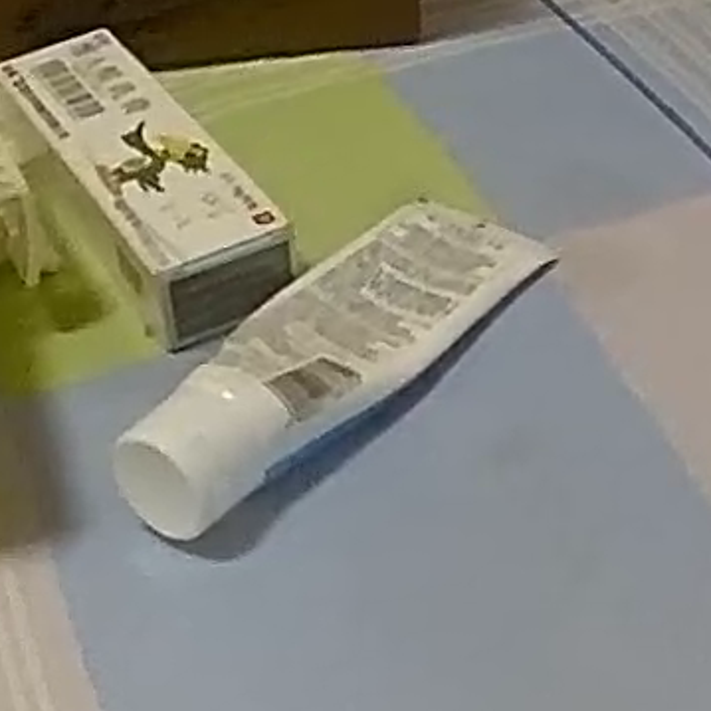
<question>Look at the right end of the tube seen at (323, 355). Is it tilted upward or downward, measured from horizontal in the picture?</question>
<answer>Up</answer>
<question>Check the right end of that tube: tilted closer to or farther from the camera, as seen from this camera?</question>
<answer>Farther</answer>
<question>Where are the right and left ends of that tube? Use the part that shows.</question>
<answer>(516, 206) and (129, 505)</answer>
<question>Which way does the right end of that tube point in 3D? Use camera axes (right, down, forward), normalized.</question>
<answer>[0.55, -0.43, 0.72]</answer>
